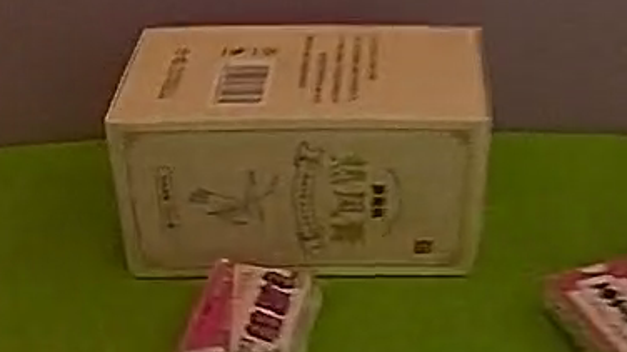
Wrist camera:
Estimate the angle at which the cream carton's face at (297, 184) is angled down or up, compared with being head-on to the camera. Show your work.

Normal (right, down, forward): [-0.05, 0.58, -0.82]
Result: 36° down.

